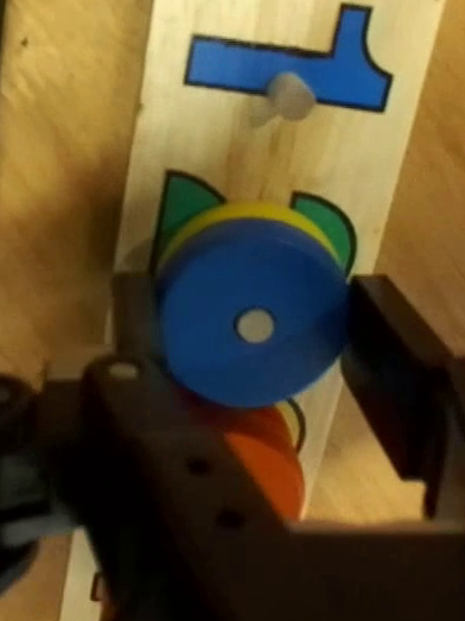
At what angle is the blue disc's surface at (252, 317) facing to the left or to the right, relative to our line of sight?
14° right
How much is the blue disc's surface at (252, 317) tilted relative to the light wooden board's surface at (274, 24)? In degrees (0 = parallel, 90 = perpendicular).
10°
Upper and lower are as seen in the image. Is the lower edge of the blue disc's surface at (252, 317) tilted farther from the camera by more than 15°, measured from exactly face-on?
yes
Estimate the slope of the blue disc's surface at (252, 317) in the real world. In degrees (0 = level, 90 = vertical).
6°
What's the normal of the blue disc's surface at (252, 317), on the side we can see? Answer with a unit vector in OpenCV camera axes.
[0.19, 0.42, -0.89]
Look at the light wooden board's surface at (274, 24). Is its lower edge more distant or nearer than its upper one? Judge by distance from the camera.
more distant
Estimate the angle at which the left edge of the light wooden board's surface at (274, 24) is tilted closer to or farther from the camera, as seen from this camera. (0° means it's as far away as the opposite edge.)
6° closer
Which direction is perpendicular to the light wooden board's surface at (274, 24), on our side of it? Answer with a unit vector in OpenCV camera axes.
[0.05, 0.51, -0.86]
